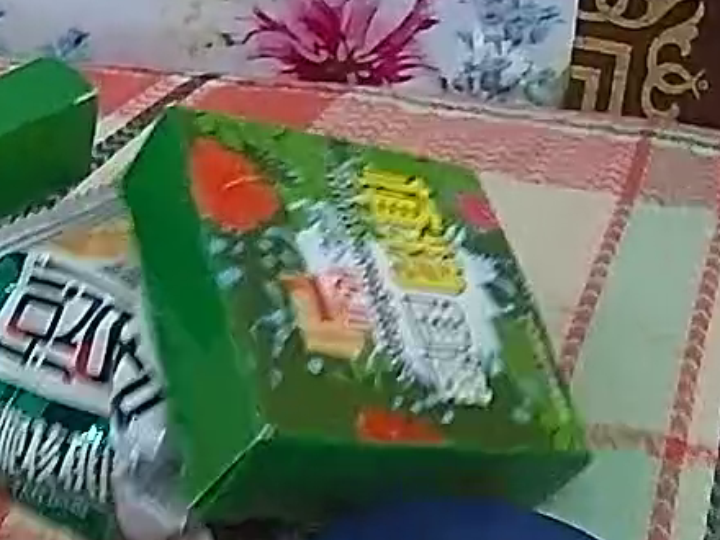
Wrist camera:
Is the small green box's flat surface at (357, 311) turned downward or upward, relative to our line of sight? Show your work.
Normal (right, down, forward): [0.50, -0.59, -0.64]
Result: Upward
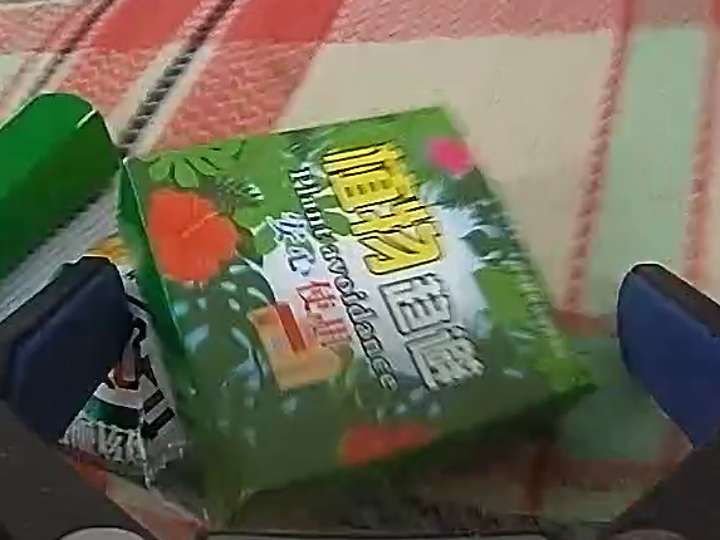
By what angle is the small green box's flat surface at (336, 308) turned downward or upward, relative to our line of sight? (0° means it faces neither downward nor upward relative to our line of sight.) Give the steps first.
Normal (right, down, forward): [0.22, -0.41, -0.88]
Result: 23 degrees upward
